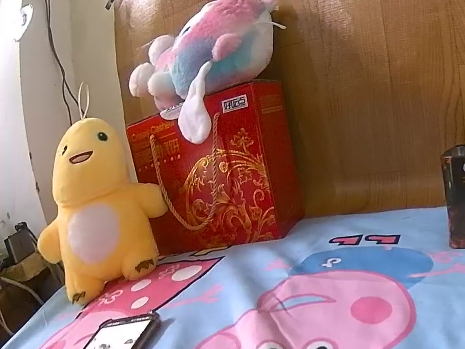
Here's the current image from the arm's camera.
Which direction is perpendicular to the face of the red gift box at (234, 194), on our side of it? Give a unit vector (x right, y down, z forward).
(-0.43, 0.21, -0.88)
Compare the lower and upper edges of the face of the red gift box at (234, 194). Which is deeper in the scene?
the lower edge
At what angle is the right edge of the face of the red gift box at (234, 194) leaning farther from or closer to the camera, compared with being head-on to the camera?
closer to the camera by 26°
